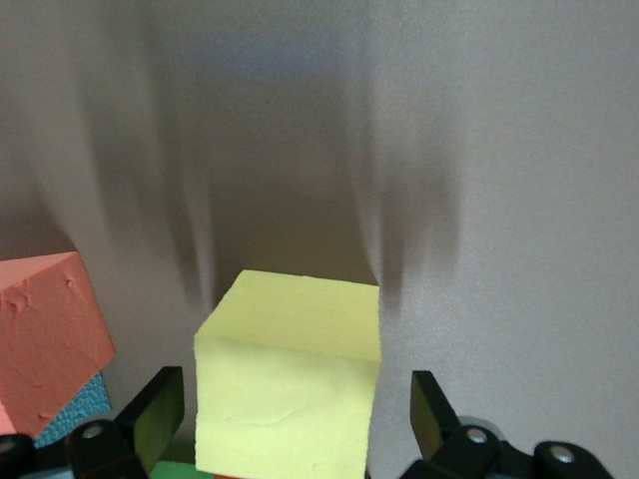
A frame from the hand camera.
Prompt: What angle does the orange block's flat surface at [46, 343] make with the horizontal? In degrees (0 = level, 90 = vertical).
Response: 89°

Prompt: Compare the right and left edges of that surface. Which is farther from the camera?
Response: right

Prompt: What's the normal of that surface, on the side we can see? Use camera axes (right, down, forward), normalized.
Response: [0.98, -0.13, -0.13]

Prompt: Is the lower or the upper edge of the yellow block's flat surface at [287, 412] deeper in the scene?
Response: lower

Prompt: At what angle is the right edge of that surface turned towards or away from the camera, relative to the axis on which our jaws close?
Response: 6° towards

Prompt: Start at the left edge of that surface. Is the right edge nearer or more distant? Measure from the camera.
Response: nearer

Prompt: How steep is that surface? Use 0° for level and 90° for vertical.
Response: 1°

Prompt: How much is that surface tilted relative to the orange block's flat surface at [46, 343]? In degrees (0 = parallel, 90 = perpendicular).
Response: 89°

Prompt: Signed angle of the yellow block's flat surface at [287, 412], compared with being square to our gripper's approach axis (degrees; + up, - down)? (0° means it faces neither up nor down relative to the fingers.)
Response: -12

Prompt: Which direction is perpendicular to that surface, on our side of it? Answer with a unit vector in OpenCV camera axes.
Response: [-0.11, 0.28, -0.95]

